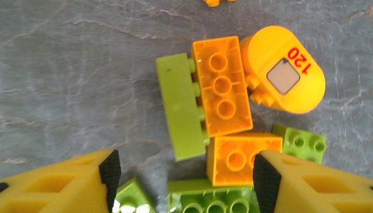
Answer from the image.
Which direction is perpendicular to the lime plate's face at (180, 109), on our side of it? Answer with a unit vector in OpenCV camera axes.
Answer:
(0.12, 0.08, -0.99)
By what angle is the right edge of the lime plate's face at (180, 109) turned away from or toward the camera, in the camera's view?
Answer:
away by 5°
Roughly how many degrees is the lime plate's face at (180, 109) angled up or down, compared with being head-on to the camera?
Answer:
down by 6°
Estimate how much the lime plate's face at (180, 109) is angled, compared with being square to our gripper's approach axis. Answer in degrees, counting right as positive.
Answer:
9
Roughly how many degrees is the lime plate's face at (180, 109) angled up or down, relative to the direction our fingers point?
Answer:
up by 28°
